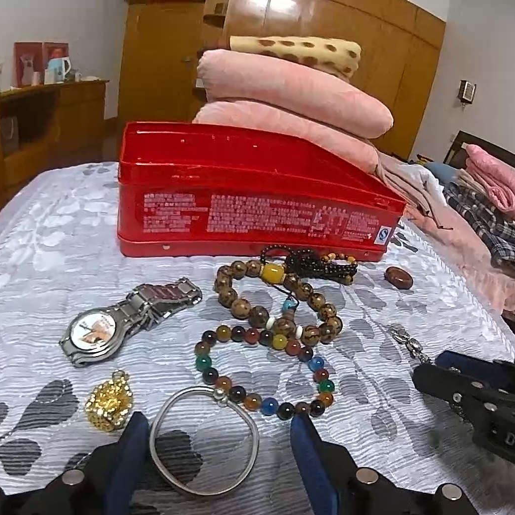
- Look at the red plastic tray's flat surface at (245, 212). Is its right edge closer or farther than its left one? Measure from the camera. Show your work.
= Normal (right, down, forward): (0.33, 0.53, -0.78)
Result: farther
